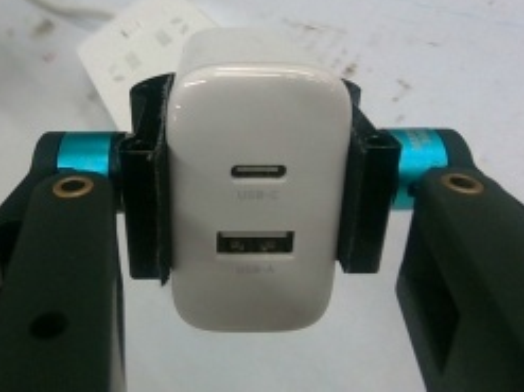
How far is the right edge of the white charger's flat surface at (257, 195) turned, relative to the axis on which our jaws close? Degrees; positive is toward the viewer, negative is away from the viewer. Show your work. Normal (right, down, forward): (0.08, 0.46, -0.88)
Line between the fingertips: (0.99, 0.00, 0.13)
Result: 2
